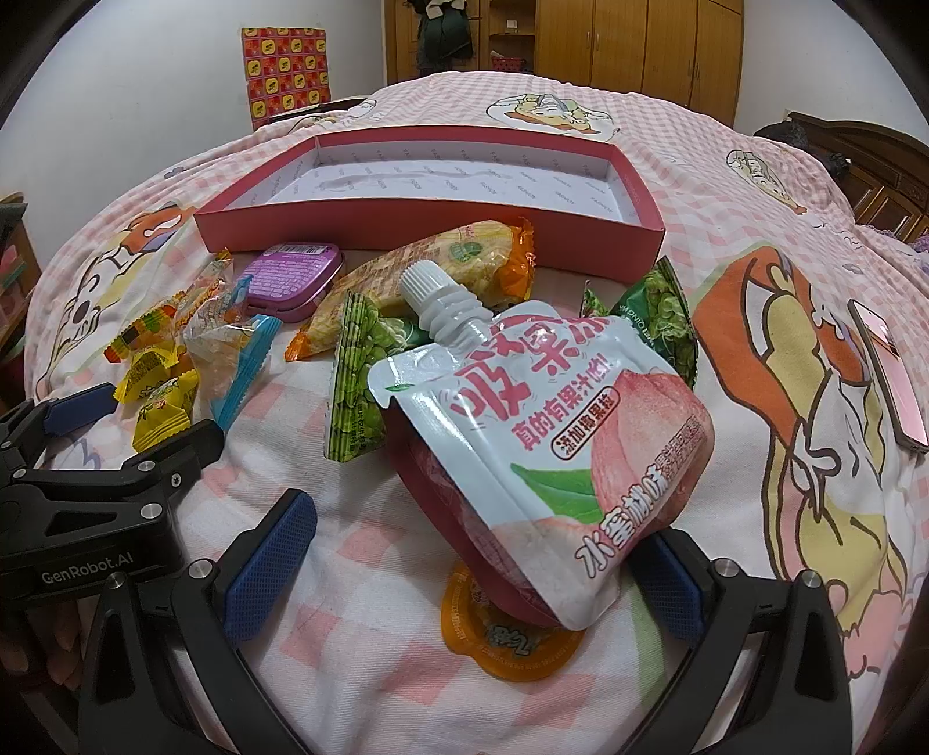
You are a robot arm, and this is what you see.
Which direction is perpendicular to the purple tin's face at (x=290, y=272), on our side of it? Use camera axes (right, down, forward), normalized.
x=-0.04, y=-0.57, z=-0.82
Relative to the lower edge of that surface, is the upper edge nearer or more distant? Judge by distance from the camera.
More distant
